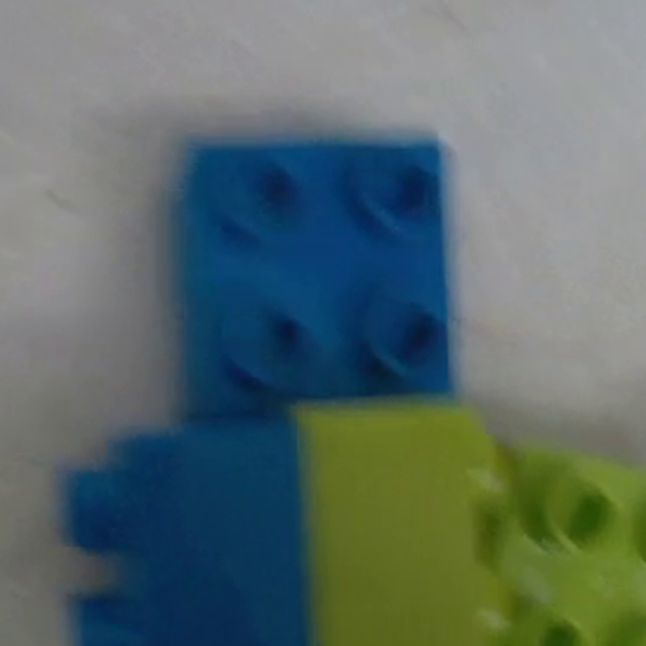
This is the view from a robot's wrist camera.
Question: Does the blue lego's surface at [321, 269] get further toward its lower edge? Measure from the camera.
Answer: no

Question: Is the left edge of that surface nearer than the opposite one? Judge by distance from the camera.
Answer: yes

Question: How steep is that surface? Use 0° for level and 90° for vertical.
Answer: 3 deg

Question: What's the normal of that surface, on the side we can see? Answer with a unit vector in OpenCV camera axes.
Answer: x=0.28, y=-0.20, z=-0.94

